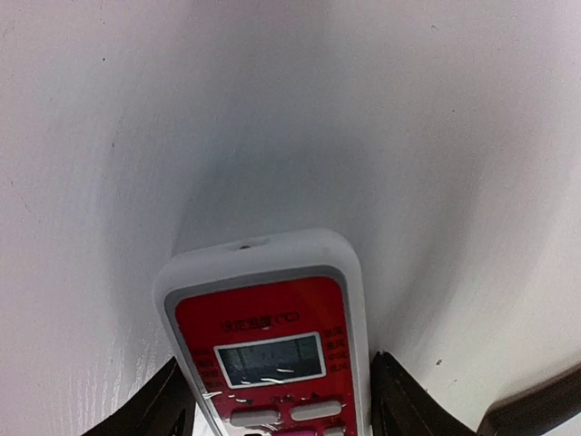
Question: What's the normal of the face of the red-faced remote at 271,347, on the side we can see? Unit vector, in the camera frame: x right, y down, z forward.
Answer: [0.04, 0.22, -0.97]

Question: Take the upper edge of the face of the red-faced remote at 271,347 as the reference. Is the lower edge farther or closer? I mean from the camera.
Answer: Farther.

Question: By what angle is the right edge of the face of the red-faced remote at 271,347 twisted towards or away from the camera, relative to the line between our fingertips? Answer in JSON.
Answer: {"direction": "away", "degrees": 1}

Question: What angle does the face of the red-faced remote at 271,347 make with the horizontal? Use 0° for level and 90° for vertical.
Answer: 1 deg.

